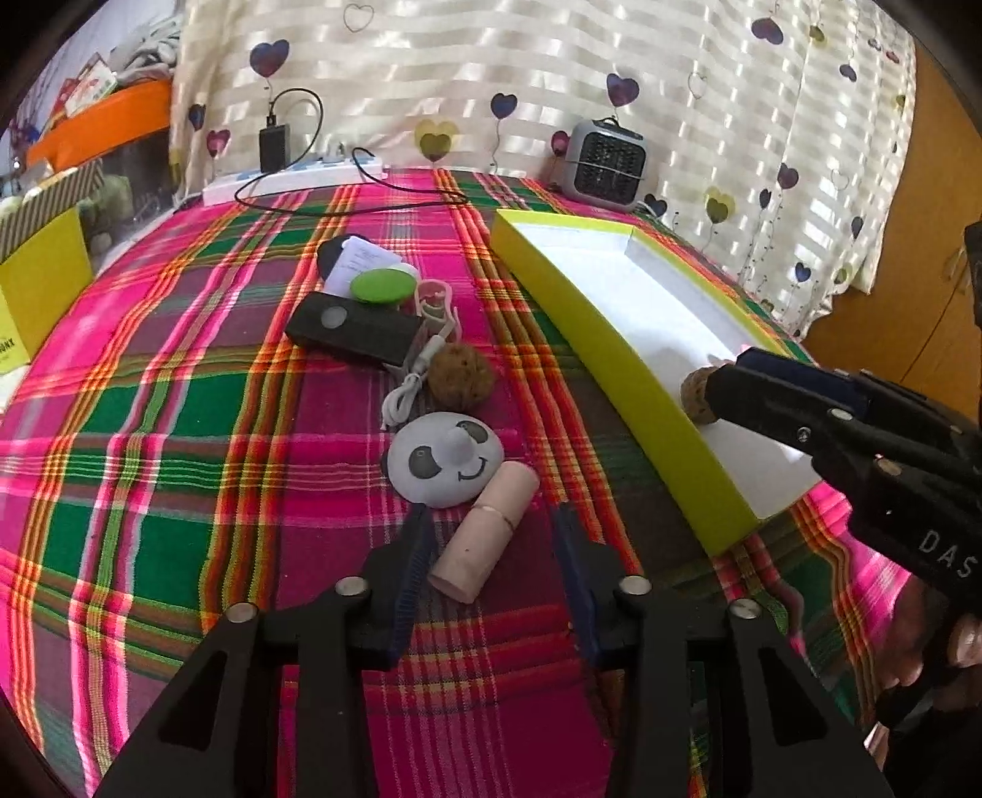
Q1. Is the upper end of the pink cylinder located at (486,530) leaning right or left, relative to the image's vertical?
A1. right

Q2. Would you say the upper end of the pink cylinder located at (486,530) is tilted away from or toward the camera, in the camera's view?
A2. away

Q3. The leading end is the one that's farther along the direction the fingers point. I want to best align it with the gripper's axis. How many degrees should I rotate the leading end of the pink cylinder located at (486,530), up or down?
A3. turn it down by 31°

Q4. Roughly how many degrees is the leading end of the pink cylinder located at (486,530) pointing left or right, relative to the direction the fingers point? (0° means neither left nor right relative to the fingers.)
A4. right by 32°

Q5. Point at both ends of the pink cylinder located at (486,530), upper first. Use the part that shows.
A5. (526,464) and (446,596)

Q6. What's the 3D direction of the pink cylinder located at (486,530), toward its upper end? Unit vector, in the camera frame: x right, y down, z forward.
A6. [0.46, -0.60, 0.65]

